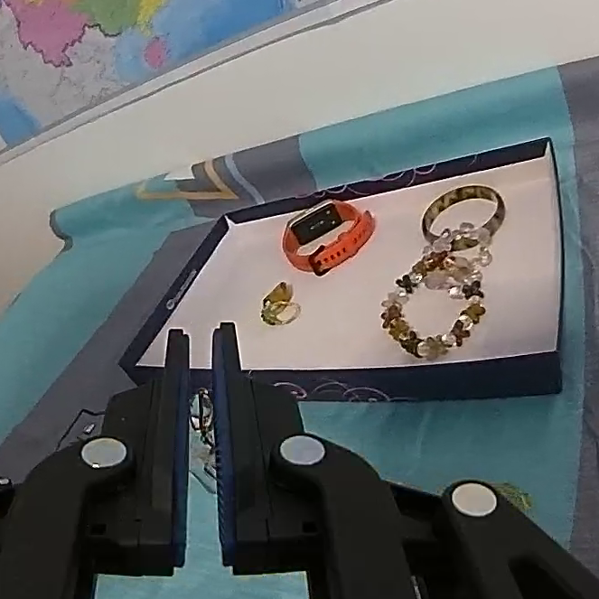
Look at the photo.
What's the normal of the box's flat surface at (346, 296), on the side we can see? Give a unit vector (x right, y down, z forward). (-0.43, -0.69, -0.59)
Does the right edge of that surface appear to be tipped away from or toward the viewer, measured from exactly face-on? toward
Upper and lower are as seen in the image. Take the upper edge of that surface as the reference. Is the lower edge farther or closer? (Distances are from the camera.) closer
